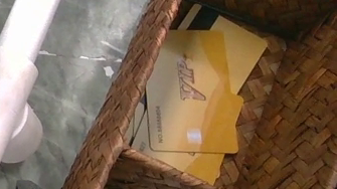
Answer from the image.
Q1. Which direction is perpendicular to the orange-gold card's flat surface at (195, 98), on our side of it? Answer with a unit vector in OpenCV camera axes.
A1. (0.41, -0.32, -0.86)

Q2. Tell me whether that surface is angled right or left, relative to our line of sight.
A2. Right.

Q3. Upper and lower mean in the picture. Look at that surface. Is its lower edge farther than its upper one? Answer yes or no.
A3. No.

